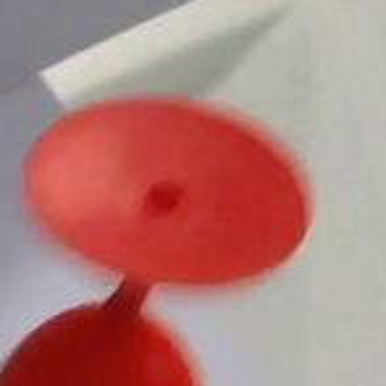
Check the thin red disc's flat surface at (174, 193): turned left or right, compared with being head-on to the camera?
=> right
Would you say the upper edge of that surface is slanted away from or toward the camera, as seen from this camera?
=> away
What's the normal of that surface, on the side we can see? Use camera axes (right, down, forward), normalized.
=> x=0.23, y=-0.63, z=-0.74
